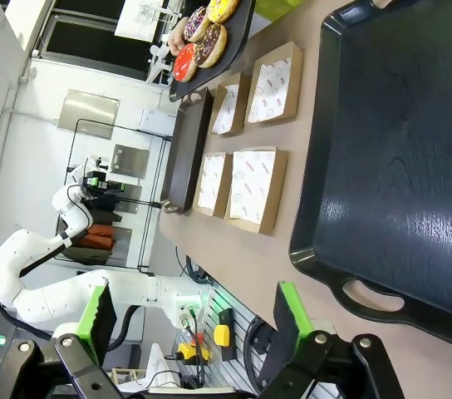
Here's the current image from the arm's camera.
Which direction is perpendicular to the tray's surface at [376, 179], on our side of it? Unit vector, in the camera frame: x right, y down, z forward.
x=-0.87, y=-0.18, z=-0.45
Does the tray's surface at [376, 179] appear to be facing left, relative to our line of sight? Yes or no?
Yes
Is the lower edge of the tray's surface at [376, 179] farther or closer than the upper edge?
Closer
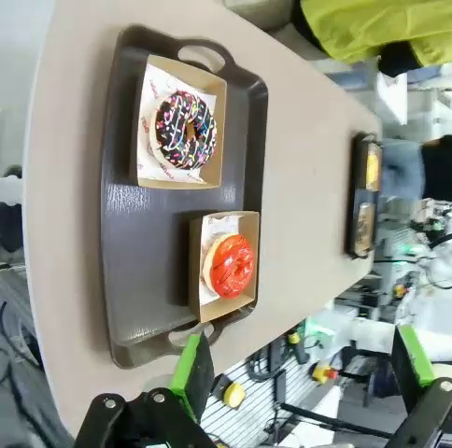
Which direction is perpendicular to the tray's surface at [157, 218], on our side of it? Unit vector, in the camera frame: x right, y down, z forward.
x=0.75, y=0.08, z=-0.65
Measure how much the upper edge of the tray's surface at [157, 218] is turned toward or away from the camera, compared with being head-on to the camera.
5° toward
